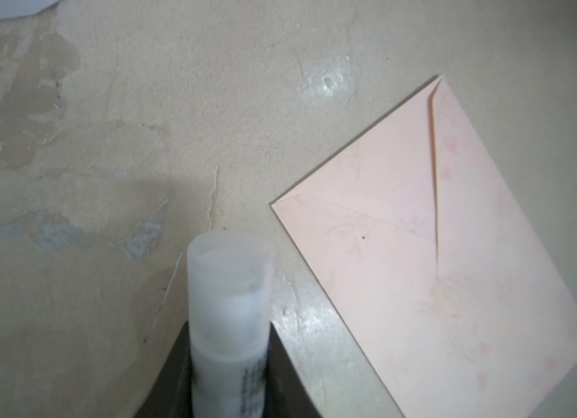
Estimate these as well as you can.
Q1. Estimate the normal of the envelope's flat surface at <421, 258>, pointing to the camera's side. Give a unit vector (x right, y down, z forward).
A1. x=0.35, y=-0.01, z=-0.94

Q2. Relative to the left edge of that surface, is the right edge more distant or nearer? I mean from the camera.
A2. More distant

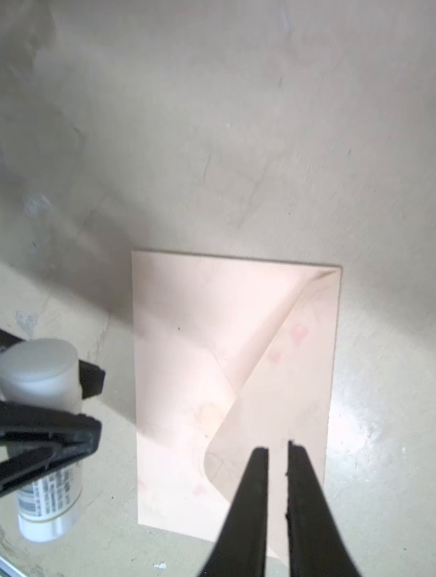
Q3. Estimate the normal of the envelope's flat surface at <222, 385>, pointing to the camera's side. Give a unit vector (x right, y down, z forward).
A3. x=-0.39, y=0.18, z=-0.90

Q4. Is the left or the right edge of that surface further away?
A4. The left edge

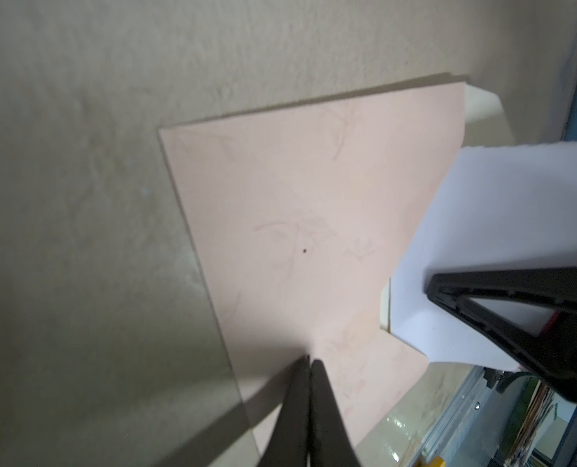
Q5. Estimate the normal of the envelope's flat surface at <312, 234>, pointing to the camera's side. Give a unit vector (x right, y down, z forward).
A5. x=0.53, y=0.32, z=-0.79

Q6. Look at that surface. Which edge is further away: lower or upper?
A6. The lower edge

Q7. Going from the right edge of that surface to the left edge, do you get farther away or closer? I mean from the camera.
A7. Closer

